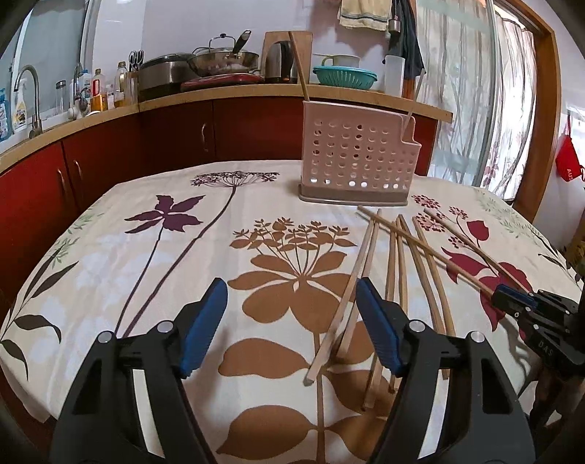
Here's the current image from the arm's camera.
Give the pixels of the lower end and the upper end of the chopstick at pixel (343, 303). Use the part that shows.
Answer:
(307, 385) and (372, 218)
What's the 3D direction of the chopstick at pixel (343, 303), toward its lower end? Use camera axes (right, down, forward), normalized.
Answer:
[-0.43, 0.49, -0.76]
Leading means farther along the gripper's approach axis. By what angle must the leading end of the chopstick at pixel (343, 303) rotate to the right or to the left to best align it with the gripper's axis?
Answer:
Turn it 27 deg to the left.
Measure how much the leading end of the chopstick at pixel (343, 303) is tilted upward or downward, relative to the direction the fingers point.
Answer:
16 deg upward.
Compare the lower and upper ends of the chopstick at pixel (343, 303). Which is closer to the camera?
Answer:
The lower end.
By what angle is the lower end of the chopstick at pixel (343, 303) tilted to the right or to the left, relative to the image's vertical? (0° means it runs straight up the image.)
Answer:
21 deg to the left.
